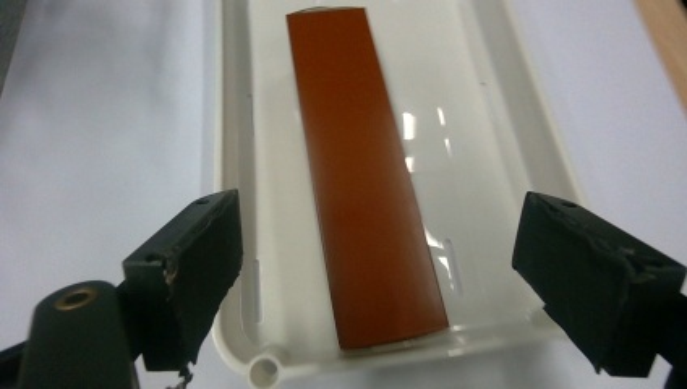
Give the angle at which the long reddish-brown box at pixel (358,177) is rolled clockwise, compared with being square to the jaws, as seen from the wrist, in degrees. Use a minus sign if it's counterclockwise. -12
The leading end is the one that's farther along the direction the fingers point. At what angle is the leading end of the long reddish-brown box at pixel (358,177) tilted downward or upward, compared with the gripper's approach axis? 53 deg up.
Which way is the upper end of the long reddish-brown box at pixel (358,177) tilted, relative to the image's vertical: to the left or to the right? Left.
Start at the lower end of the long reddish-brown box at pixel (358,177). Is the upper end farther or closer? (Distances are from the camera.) Farther.
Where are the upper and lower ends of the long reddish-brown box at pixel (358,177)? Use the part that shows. (324,6) and (391,341)
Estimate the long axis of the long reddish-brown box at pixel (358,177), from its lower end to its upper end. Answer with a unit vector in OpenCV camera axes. x=-0.17, y=-0.93, z=0.32
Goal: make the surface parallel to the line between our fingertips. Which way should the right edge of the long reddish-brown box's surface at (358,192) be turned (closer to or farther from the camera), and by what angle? Turn it 3 deg closer to the camera.
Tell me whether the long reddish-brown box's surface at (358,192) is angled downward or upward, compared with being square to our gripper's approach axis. Up.
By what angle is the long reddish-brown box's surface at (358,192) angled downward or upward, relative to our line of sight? 20 deg up.
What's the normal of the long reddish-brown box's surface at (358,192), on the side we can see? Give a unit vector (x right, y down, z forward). x=0.05, y=-0.34, z=-0.94
